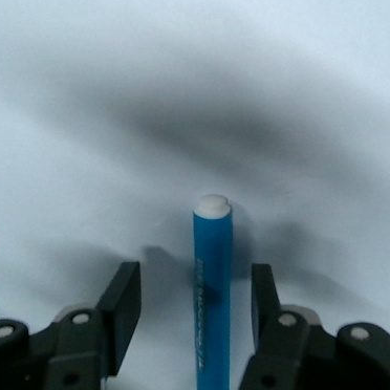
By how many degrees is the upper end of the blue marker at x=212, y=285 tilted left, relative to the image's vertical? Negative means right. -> 1
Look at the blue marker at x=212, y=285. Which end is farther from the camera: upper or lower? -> Lower.
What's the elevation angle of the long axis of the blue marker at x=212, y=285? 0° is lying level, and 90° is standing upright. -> 1°.
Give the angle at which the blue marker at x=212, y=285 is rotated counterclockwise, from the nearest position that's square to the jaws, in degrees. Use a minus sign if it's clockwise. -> 0
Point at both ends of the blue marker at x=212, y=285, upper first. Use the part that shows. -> x=211, y=195 and x=213, y=389
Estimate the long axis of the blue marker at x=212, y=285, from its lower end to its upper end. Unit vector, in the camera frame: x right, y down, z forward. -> (-0.02, -0.95, -0.32)
